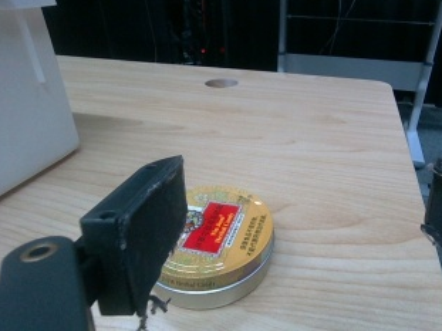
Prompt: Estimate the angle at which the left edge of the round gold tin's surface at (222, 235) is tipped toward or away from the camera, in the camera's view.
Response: 7° away from the camera.

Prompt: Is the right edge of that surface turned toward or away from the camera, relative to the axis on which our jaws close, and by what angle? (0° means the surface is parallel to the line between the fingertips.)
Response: 1° away from the camera.

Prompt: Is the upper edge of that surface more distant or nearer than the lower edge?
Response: More distant.

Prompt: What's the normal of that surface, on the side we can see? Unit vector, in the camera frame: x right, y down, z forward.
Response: (-0.07, -0.85, -0.52)

